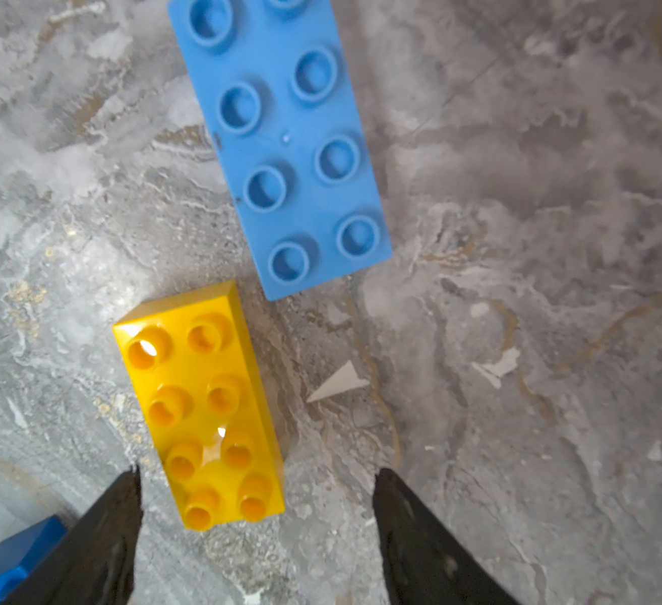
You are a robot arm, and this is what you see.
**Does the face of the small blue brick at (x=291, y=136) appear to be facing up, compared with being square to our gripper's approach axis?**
yes

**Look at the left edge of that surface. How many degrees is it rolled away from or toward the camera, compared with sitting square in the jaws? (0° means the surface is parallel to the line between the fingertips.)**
1 deg away

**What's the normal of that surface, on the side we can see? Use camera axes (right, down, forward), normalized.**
[0.18, 0.29, -0.94]

